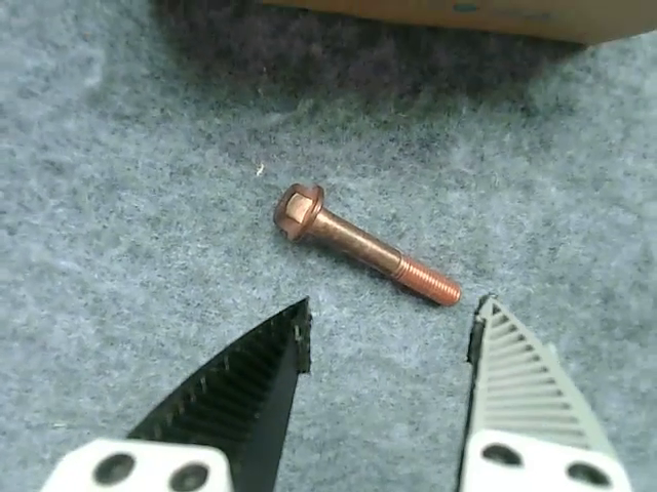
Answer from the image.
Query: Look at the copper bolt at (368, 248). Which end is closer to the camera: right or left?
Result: Left
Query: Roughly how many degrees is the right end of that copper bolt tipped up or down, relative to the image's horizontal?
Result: Down by 30 degrees
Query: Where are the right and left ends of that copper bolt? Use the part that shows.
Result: (458, 301) and (281, 198)
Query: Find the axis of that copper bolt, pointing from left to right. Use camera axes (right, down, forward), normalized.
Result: [0.82, 0.46, 0.35]
